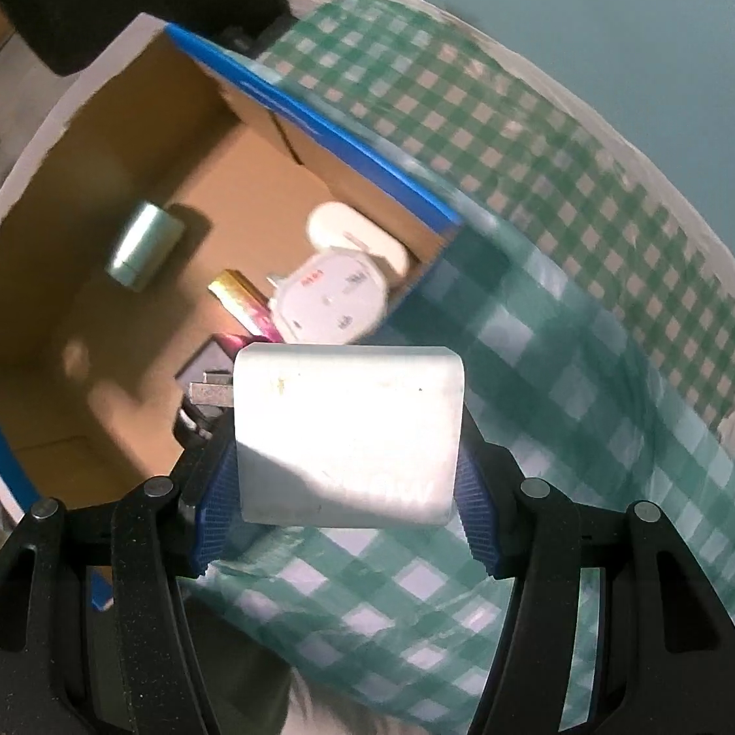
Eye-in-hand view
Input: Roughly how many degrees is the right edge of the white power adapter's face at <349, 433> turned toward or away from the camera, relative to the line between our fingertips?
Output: away by 1°
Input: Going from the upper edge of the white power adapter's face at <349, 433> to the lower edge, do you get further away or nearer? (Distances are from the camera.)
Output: further away
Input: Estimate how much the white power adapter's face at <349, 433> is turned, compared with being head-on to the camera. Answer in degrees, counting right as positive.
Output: 2
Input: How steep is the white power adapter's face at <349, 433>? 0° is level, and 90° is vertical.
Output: 9°
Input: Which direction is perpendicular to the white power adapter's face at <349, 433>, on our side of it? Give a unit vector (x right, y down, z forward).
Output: [0.08, 0.13, -0.99]
